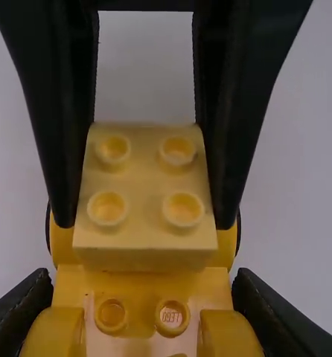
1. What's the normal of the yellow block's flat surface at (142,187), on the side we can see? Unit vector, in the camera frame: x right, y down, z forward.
(0.07, -0.44, -0.89)
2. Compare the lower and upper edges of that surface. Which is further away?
upper
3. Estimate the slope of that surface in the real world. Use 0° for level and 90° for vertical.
7 degrees
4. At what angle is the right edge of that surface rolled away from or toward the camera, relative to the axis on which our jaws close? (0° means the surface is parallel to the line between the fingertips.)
toward by 1 degree
